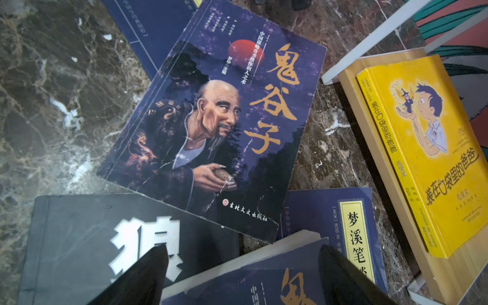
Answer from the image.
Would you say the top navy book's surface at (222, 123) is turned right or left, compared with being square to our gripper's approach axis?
right
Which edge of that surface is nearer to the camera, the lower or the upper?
lower
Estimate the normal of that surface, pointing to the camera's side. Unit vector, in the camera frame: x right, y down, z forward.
(0.28, -0.27, -0.92)
